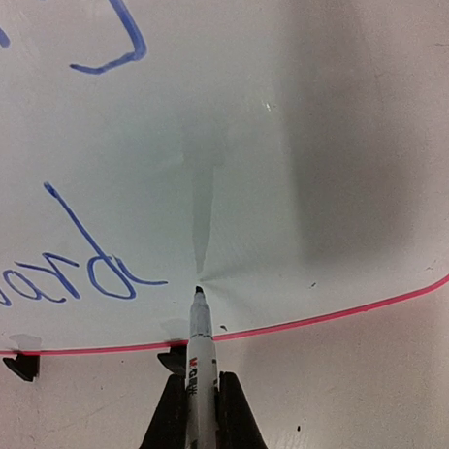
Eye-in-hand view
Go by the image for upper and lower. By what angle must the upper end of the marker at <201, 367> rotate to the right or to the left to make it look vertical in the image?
Turn it 1° to the right
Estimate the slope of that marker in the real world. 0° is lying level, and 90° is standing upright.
47°
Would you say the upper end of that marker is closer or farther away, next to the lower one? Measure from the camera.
Farther away
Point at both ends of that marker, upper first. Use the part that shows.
<200, 286> and <203, 448>
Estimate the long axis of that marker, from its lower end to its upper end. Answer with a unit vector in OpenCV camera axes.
[-0.08, -0.24, 0.97]
